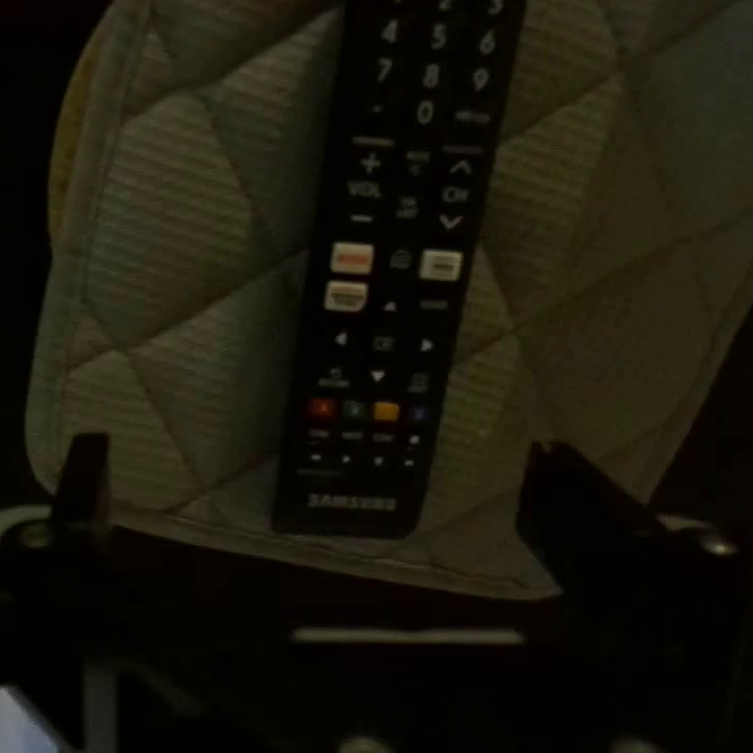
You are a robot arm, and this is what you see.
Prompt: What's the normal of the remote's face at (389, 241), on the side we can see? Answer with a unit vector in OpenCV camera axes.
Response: x=0.30, y=0.30, z=-0.91

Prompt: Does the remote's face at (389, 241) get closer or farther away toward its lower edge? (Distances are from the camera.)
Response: farther away

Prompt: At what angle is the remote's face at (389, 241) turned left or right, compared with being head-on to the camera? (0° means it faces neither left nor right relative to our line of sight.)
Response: right by 19 degrees

